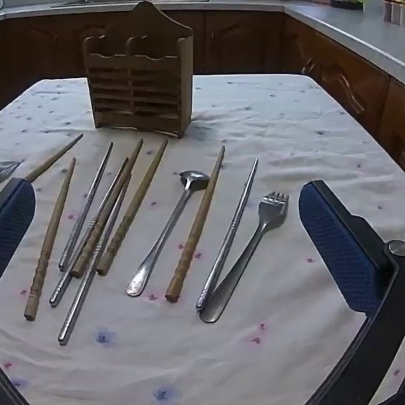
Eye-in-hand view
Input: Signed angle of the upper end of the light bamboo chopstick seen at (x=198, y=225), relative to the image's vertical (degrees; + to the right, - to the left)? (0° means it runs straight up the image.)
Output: 19
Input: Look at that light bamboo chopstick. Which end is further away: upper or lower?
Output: upper
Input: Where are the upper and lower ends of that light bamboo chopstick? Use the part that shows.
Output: (x=223, y=146) and (x=169, y=301)
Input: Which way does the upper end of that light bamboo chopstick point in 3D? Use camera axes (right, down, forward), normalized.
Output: x=0.21, y=-0.63, z=0.74
